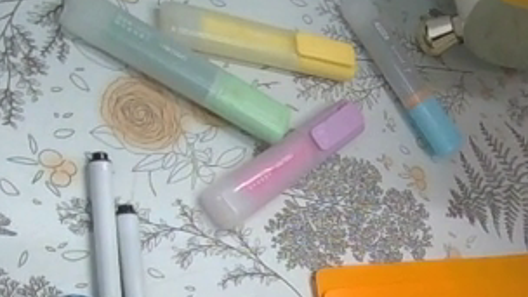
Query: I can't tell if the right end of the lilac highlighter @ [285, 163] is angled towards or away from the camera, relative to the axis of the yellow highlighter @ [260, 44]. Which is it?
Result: away from the camera
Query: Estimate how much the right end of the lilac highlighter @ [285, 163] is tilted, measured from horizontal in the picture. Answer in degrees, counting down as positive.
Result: -34
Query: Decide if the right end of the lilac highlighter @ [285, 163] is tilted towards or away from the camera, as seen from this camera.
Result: away from the camera
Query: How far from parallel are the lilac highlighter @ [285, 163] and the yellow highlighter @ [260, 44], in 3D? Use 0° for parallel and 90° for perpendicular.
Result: 37 degrees
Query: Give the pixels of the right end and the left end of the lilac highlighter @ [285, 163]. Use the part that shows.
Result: [361, 111] and [208, 216]
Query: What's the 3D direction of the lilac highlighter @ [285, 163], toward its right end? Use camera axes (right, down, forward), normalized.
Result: (0.70, -0.47, 0.54)
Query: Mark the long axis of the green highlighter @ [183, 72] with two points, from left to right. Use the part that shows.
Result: [64, 4] and [288, 131]
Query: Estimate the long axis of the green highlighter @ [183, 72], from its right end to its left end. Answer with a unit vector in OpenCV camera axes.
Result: (-0.86, -0.46, -0.21)
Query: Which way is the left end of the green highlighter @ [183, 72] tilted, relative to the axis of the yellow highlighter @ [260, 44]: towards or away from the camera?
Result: away from the camera
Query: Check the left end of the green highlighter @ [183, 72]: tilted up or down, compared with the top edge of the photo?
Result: up
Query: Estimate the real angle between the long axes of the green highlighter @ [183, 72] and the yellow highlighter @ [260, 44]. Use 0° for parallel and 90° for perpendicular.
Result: 23 degrees
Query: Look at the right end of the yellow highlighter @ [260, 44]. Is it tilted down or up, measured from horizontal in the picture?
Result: down
